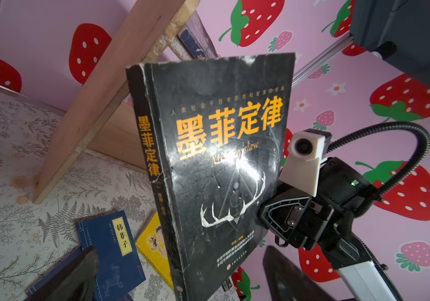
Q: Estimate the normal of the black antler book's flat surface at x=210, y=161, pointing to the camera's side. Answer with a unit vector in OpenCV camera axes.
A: [0.70, 0.21, -0.69]
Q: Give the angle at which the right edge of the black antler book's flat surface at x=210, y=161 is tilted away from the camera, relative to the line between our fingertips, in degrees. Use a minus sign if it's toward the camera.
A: 33
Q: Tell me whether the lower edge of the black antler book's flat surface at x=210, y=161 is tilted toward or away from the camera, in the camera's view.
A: Away.
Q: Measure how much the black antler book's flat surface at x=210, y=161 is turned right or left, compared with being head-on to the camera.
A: Right by 44 deg.
